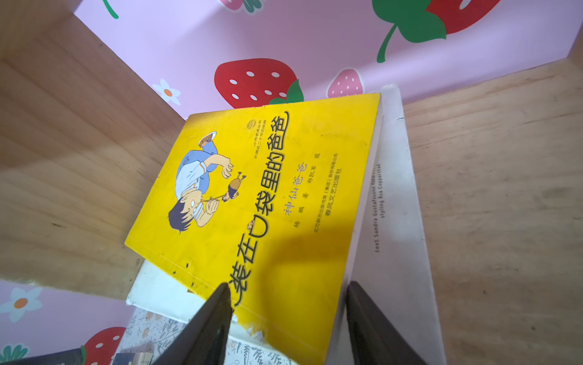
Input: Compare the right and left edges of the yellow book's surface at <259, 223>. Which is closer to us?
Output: The right edge
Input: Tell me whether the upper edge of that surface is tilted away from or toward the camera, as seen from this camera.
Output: Away
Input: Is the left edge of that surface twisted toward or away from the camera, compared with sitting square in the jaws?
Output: Away
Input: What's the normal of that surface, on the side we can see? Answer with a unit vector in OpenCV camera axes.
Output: (-0.46, -0.43, -0.78)
